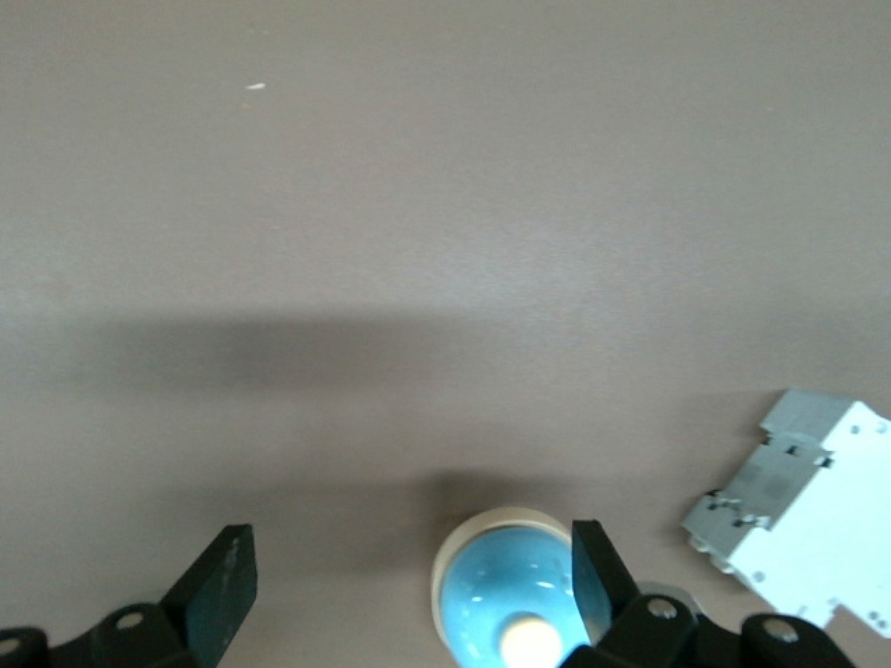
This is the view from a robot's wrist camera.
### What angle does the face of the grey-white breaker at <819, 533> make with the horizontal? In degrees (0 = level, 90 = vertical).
0 degrees

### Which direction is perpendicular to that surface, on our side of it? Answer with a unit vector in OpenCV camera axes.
x=0.04, y=0.03, z=-1.00

